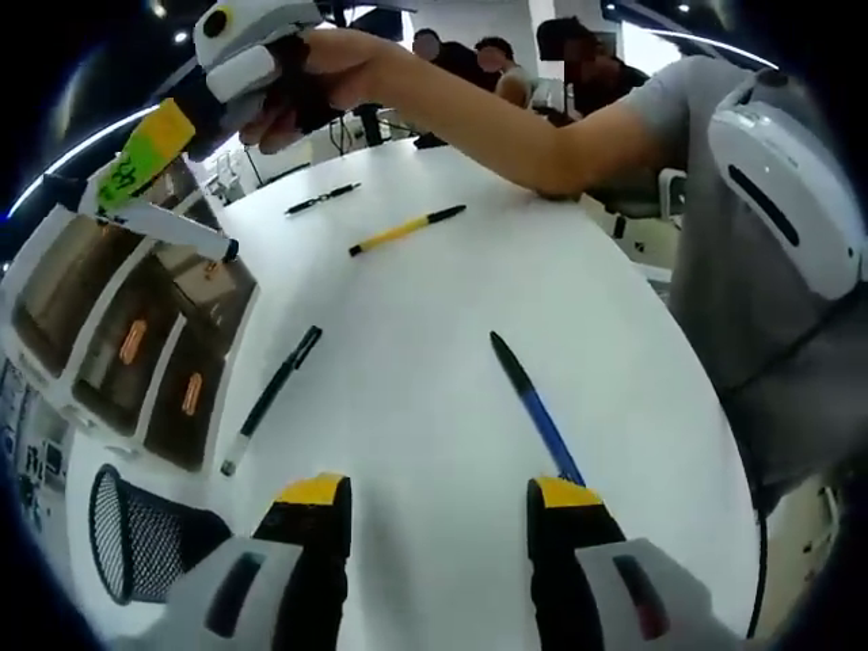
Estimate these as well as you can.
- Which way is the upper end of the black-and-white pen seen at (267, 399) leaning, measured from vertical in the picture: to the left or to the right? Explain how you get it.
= Ends: upper (318, 327); lower (223, 474)
Result: Right
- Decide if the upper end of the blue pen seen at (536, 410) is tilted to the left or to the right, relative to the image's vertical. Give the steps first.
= Ends: upper (491, 332); lower (577, 489)
Result: Left
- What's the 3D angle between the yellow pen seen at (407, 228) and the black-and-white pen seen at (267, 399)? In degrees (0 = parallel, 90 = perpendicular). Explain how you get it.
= Ends: right (466, 206); left (349, 253)
Axis, left to right (right, down, forward): (0.89, -0.43, 0.15)
Other ends: upper (318, 327); lower (223, 474)
Other axis, lower to upper: (0.44, -0.74, 0.51)
Result: 38 deg
